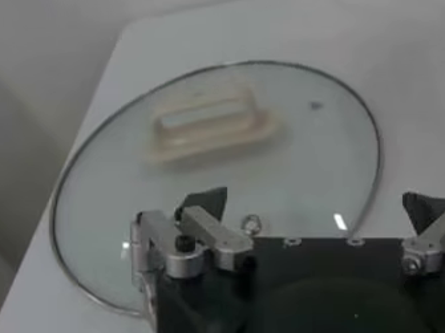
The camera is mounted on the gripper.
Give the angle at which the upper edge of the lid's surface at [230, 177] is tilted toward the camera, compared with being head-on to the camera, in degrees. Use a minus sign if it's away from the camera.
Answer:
-42
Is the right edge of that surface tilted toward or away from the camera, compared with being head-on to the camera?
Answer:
Toward the camera.
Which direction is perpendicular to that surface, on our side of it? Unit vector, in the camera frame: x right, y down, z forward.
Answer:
x=-0.24, y=-0.67, z=-0.70
